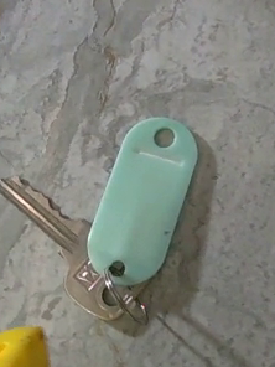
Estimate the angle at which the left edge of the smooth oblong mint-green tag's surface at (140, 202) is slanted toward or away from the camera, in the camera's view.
4 degrees away
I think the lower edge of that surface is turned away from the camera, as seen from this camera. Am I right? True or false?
false
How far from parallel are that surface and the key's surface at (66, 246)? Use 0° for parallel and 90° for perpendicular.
6 degrees
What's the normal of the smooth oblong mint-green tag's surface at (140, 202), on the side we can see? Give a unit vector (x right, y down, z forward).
(-0.07, -0.27, -0.96)
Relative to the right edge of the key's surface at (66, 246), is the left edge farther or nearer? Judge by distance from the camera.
farther
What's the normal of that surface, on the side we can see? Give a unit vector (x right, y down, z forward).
(-0.17, -0.23, -0.96)
